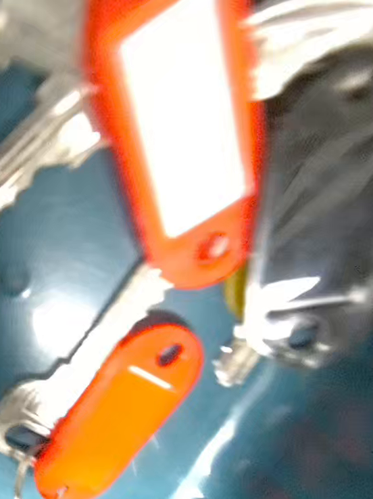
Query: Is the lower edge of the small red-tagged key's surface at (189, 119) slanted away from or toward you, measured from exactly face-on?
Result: Away from me
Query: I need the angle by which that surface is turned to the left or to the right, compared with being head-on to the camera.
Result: 29 degrees to the right
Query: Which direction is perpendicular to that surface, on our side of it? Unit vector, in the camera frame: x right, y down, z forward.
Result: (0.47, 0.34, -0.81)
